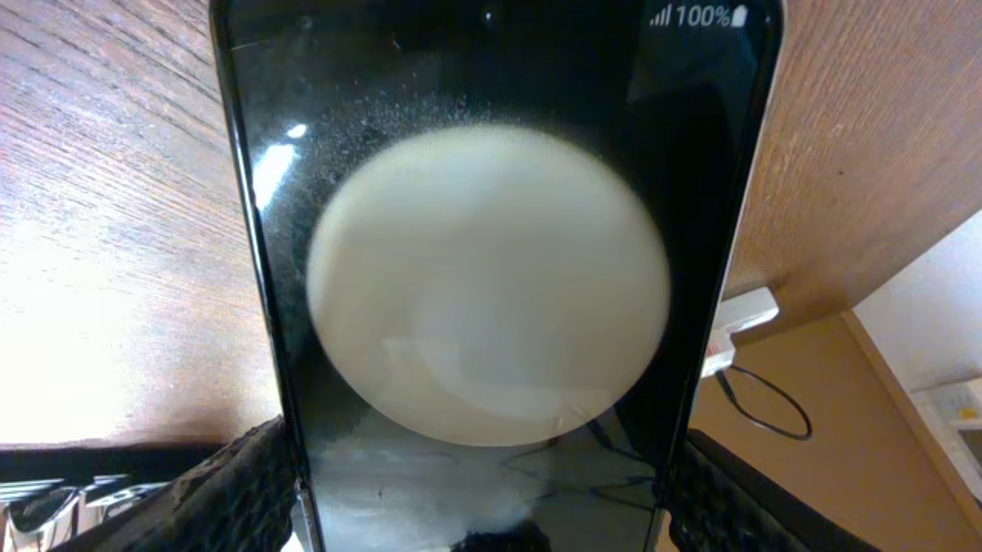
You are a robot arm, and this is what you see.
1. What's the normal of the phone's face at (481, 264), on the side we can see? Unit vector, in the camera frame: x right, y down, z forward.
x=-0.03, y=0.43, z=-0.90
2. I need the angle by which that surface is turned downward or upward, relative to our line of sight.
24° downward.
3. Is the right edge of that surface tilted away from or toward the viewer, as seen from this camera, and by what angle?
3° toward the viewer.
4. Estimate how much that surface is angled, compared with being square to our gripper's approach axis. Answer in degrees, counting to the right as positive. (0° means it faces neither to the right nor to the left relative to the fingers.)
-2
